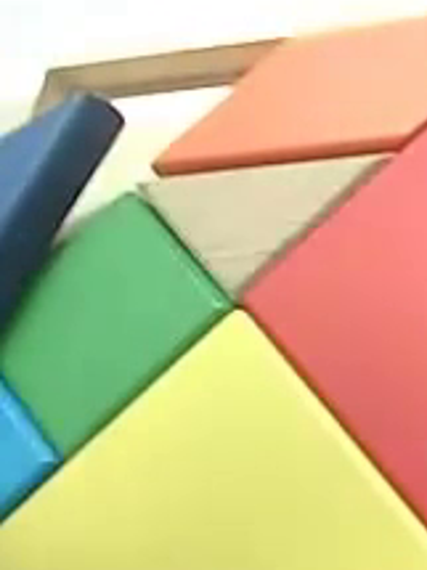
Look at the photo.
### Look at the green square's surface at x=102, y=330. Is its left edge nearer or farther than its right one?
farther

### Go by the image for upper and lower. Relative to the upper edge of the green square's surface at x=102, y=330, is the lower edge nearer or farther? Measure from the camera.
nearer

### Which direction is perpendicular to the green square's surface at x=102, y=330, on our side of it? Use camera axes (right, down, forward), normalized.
(-0.60, -0.45, -0.66)

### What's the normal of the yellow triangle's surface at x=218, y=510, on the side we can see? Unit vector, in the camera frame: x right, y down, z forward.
(-0.61, -0.44, -0.66)

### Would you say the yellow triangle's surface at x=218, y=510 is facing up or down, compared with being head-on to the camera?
up

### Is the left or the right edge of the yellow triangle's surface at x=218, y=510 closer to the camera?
the right edge

